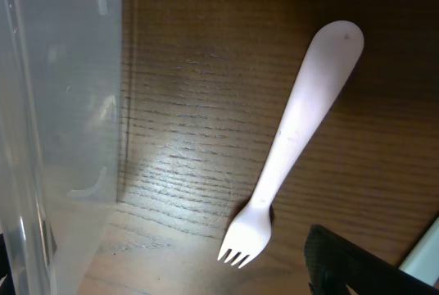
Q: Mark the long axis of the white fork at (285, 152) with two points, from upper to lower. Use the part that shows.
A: (346, 21) and (231, 267)
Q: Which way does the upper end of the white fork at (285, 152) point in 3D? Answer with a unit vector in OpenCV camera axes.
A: x=0.29, y=-0.87, z=-0.40
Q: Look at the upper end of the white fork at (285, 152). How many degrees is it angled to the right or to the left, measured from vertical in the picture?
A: 25° right.
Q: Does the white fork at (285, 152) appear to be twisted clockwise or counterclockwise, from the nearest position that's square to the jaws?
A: CW.
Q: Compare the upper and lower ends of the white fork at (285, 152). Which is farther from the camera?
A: Lower.
